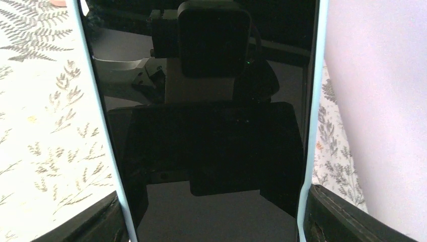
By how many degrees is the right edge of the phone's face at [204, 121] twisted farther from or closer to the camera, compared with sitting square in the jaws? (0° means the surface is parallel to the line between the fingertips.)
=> 5° farther.
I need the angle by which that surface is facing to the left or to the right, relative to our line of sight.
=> 1° right.
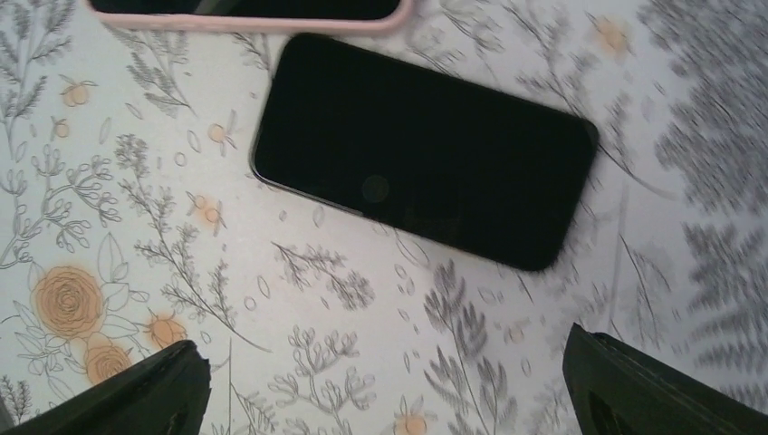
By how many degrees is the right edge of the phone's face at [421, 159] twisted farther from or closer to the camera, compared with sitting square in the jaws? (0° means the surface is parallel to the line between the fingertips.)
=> 3° closer.
